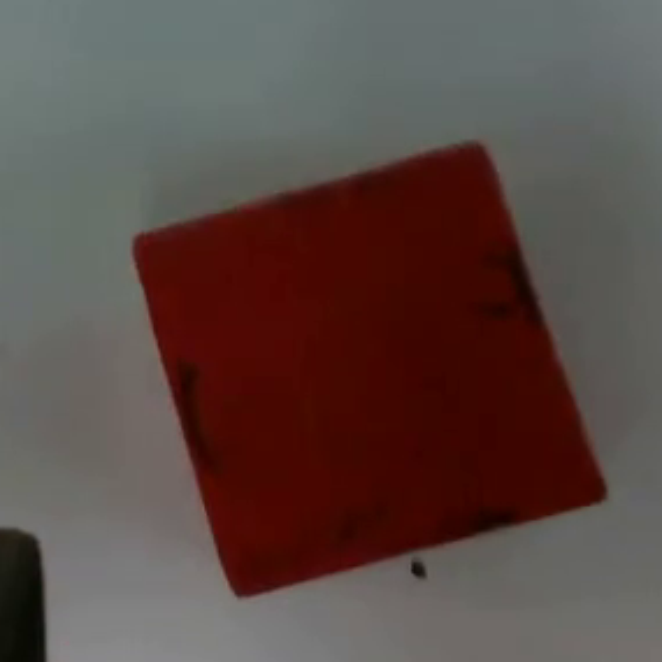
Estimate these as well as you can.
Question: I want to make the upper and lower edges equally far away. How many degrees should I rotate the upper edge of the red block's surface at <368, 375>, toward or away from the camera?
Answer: turn it 5° toward the camera

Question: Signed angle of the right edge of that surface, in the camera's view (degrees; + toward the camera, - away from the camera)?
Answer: -5

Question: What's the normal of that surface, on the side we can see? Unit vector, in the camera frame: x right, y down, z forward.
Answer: x=0.06, y=-0.11, z=-0.99

